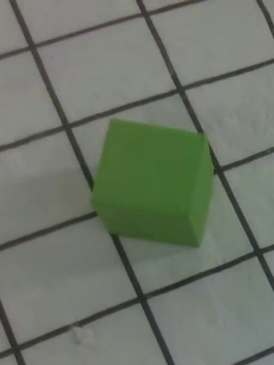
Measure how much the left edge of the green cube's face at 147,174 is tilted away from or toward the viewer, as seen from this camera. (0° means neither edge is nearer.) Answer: Away from the viewer by 9 deg
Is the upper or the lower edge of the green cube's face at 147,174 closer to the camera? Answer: The lower edge
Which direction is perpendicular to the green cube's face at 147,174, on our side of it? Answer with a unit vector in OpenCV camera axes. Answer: x=-0.16, y=-0.40, z=-0.90
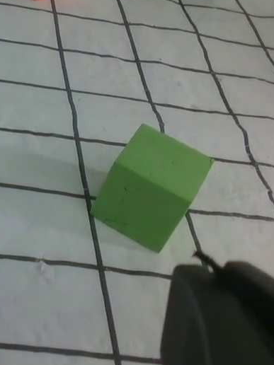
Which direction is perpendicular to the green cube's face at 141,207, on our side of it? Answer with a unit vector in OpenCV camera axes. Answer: x=-0.32, y=0.53, z=-0.78
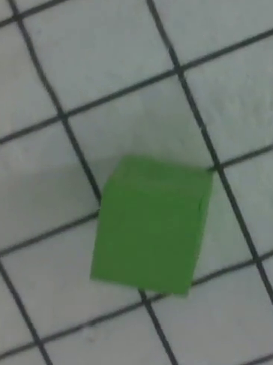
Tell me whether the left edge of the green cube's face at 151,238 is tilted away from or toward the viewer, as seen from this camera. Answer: Away from the viewer
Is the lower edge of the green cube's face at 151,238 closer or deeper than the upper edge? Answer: Deeper
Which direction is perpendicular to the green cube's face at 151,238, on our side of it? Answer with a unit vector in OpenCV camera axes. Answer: x=-0.20, y=0.29, z=-0.94
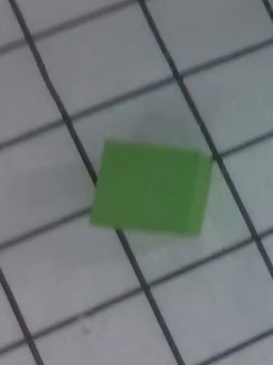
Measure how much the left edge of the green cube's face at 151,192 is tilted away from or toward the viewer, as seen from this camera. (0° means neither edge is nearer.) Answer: Away from the viewer by 12 deg
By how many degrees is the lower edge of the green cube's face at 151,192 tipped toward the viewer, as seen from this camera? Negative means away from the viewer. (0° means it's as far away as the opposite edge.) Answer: 6
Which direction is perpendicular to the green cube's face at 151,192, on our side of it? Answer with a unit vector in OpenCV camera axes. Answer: x=-0.22, y=-0.11, z=-0.97
